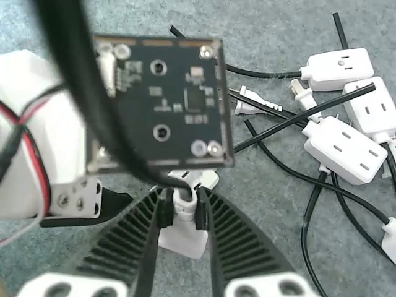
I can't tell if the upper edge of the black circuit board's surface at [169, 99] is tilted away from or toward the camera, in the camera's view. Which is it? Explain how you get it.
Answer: Normal (right, down, forward): [0.12, -0.19, -0.97]
Result: away
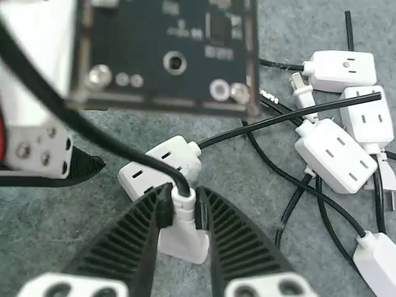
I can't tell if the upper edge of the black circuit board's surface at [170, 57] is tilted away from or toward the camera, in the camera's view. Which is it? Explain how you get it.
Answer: Normal (right, down, forward): [0.23, -0.09, -0.97]
Result: away
